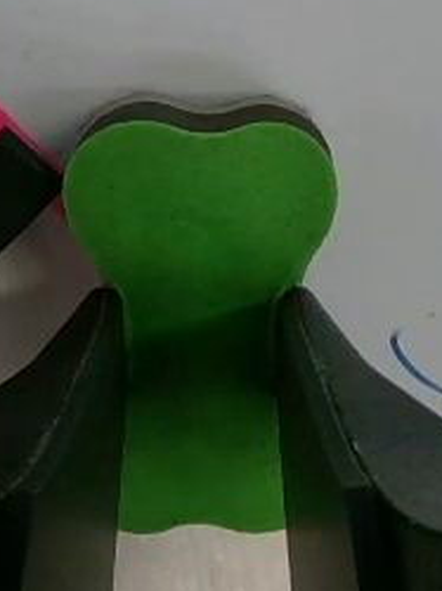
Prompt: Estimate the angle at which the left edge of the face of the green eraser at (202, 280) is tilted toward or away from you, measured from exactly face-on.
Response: Away by 2°

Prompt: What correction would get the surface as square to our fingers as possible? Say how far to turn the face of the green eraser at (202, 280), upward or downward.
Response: Turn it down by 33°

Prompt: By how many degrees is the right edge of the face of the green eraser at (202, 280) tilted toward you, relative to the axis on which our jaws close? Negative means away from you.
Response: 1

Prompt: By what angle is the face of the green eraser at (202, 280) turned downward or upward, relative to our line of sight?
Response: Down by 22°

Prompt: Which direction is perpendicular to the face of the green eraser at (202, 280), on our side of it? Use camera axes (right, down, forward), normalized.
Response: (-0.01, 0.39, -0.92)

